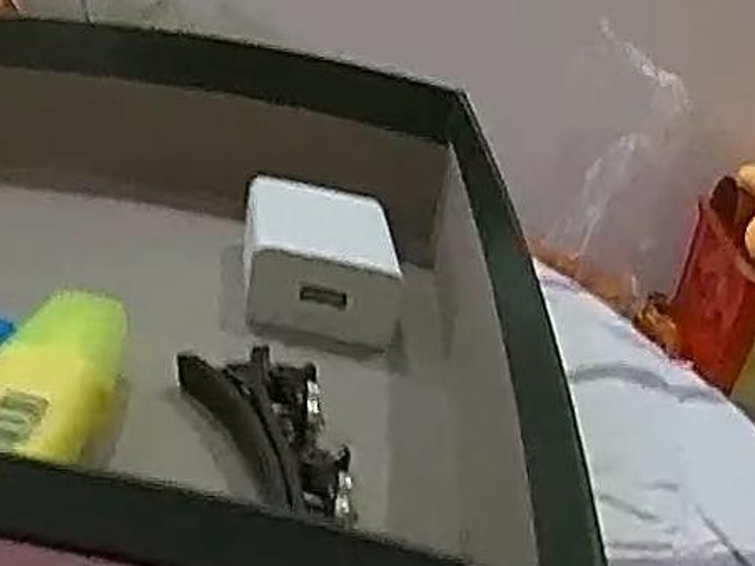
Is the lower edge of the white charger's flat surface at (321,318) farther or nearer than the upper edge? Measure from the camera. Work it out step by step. Normal (right, down, forward): x=0.09, y=0.36, z=-0.93
Result: Farther.
